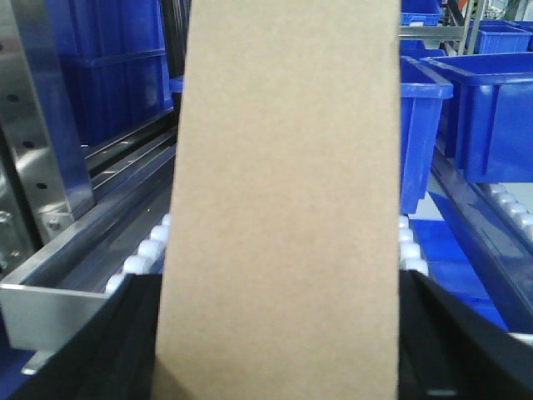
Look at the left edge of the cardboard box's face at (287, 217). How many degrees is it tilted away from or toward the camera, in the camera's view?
away by 1 degree
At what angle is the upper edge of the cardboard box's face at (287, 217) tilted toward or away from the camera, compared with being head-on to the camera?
away by 1 degree
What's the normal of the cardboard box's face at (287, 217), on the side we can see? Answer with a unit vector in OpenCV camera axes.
[-0.07, -0.06, -1.00]
